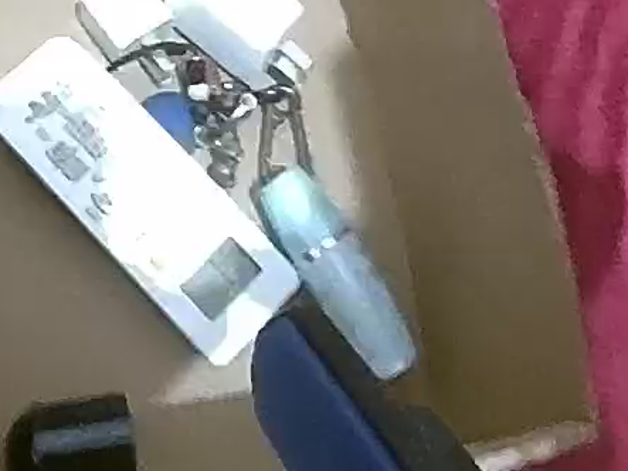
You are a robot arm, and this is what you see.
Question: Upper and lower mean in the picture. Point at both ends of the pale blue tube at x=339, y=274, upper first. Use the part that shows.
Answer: x=270, y=175 and x=405, y=374

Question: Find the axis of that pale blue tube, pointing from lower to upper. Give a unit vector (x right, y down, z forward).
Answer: x=-0.59, y=-0.80, z=0.03

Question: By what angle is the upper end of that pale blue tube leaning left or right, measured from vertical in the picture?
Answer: Left by 34°

